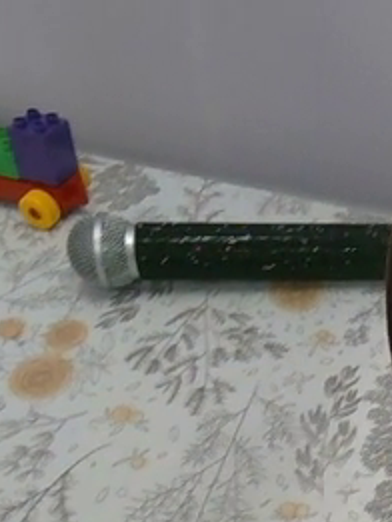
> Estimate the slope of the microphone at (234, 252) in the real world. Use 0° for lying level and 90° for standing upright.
3 degrees
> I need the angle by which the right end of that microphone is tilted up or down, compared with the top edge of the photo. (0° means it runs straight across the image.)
0 degrees
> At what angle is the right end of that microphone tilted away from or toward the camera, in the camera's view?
3 degrees toward
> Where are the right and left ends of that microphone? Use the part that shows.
(390, 252) and (67, 253)
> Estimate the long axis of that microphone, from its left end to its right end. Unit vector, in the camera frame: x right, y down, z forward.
x=0.99, y=-0.03, z=-0.10
